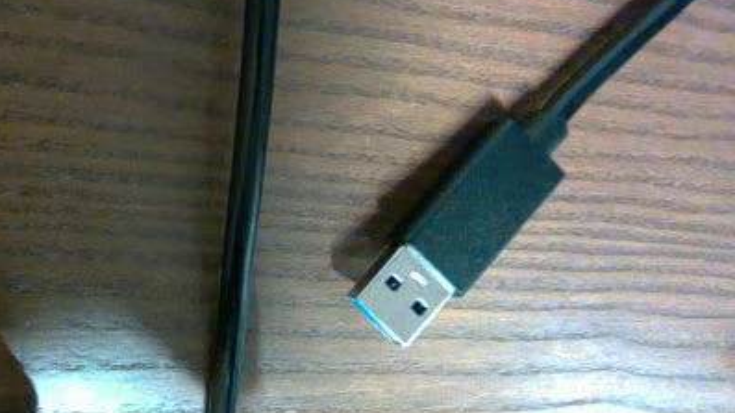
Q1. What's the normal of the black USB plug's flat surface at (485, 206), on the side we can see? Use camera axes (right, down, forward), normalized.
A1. [0.44, -0.06, -0.90]

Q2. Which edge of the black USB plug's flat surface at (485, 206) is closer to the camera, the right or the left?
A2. The left edge

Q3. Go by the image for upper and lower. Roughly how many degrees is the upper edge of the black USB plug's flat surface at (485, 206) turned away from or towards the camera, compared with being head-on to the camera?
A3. 4 deg away from the camera

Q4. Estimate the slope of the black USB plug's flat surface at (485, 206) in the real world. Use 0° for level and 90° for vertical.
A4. 19 deg

